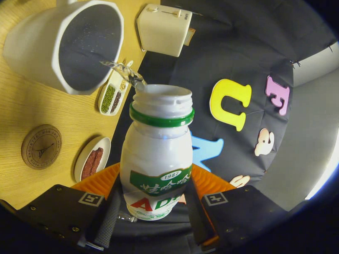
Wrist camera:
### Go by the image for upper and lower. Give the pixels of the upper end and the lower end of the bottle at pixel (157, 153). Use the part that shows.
(163, 84) and (148, 220)

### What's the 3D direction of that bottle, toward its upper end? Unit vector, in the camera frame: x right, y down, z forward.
(0.09, -0.96, -0.25)

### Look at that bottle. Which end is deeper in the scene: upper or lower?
Lower

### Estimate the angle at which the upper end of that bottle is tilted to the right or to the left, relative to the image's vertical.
6° right

